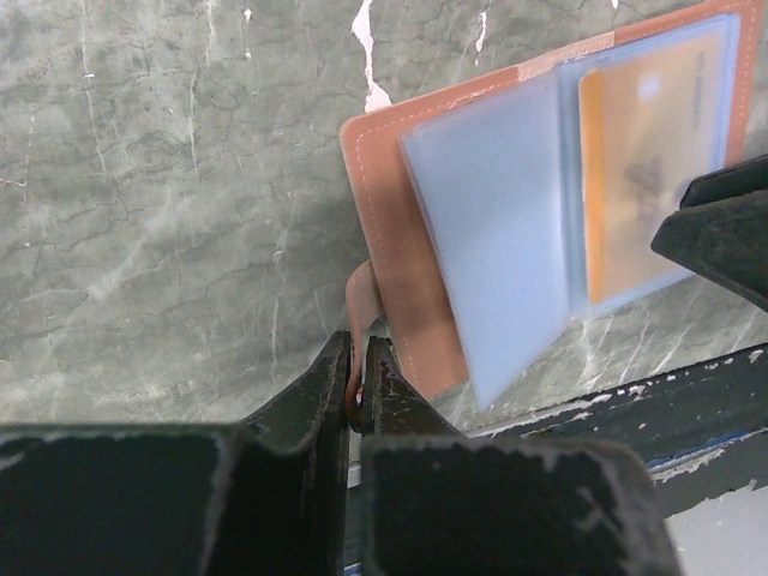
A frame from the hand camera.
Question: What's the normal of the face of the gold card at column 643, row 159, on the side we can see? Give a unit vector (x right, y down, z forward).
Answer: x=0.34, y=0.35, z=-0.87

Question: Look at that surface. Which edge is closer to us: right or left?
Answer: The left edge.

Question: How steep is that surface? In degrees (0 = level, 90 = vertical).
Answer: 3 degrees.

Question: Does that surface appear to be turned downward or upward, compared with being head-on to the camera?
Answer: Downward.

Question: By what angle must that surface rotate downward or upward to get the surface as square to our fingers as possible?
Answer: Turn it 27 degrees downward.

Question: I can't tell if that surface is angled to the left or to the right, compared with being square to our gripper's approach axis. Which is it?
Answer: To the right.

